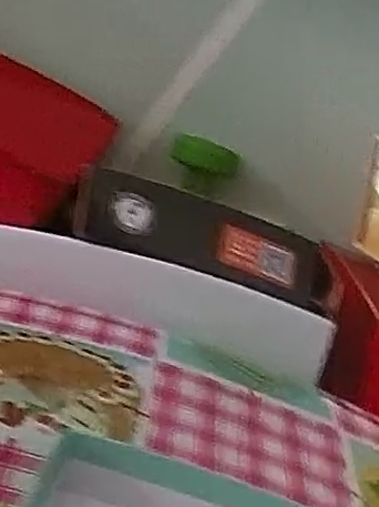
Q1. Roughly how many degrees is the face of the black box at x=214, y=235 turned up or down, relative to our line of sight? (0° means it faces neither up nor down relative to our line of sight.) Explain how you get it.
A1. Normal (right, down, forward): (0.19, -0.04, -0.98)
Result: 4° up

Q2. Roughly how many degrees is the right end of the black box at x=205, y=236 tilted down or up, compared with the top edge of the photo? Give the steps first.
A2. Ends: right x=327, y=285; left x=78, y=199
Result: 19° down

